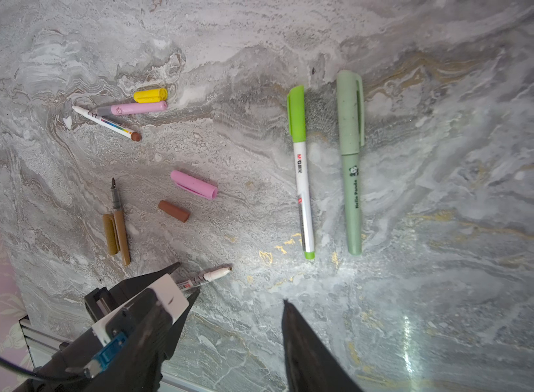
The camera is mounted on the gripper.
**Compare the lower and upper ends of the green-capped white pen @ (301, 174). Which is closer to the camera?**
the upper end

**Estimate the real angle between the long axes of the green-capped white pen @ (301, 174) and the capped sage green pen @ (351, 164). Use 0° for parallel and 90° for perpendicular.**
2°

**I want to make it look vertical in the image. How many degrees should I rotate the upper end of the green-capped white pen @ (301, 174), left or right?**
turn it right by 5°

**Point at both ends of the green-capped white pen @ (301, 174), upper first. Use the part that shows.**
(293, 87) and (309, 259)

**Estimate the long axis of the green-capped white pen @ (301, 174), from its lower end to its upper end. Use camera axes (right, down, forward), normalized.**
[-0.12, -0.97, -0.20]

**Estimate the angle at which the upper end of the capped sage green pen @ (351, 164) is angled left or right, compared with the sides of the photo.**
left by 1°

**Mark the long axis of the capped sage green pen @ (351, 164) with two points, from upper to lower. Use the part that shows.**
(349, 68) and (354, 255)

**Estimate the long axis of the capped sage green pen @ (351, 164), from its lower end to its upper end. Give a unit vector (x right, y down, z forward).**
[-0.09, -0.97, -0.22]

